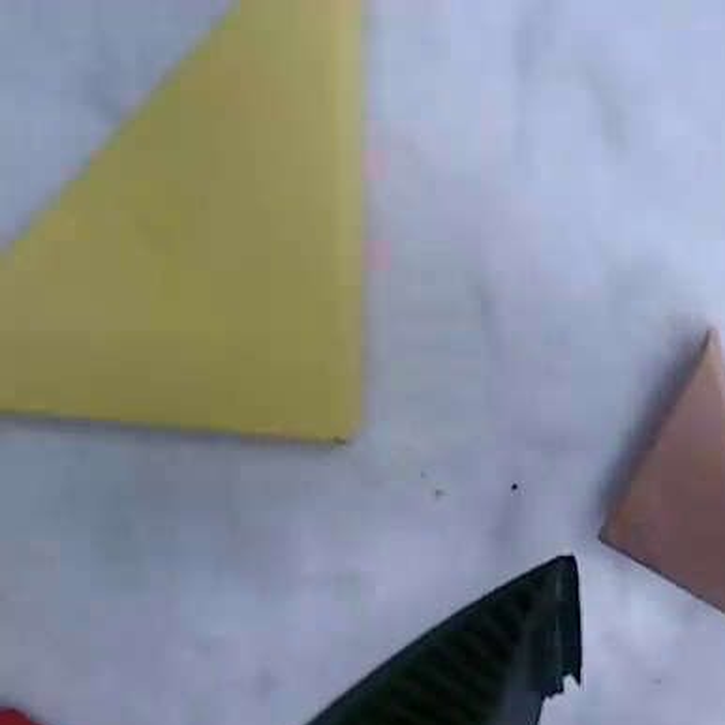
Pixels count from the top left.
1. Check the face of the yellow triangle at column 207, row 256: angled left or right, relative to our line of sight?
left
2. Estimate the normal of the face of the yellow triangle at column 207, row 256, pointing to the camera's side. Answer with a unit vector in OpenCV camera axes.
x=-0.27, y=0.21, z=-0.94
